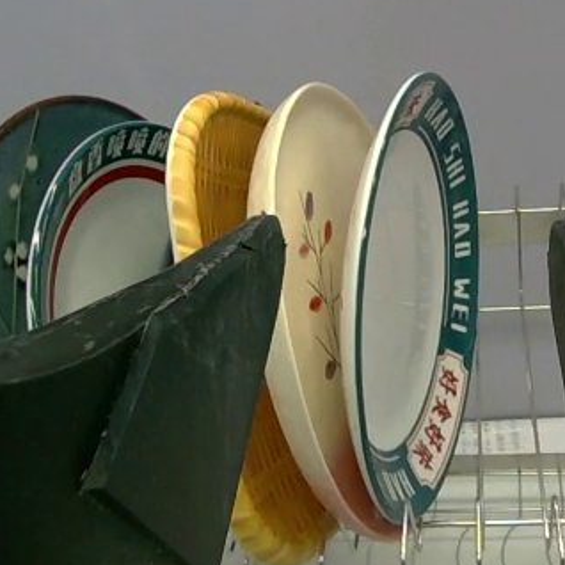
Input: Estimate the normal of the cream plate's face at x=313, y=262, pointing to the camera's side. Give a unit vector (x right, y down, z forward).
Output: x=0.90, y=-0.16, z=-0.41
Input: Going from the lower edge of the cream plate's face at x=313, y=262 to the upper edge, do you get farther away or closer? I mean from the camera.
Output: farther away
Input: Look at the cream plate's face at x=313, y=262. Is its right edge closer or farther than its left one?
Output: farther
